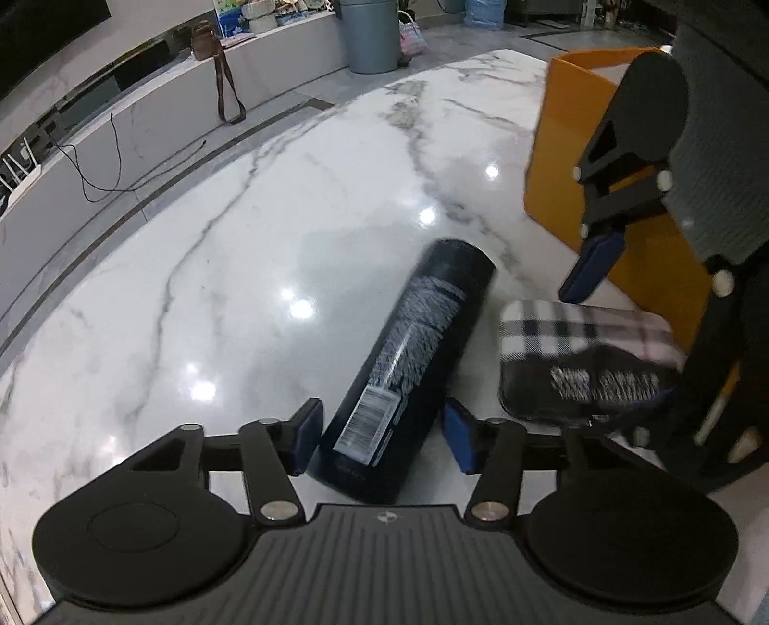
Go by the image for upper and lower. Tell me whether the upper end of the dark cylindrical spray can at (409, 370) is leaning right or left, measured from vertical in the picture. Right.
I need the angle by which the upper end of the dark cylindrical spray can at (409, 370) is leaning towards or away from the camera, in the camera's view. 23° away.
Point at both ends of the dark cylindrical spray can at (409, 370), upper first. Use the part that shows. (470, 243) and (344, 495)
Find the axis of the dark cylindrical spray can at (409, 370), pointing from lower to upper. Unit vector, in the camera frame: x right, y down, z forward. x=0.44, y=-0.78, z=0.44
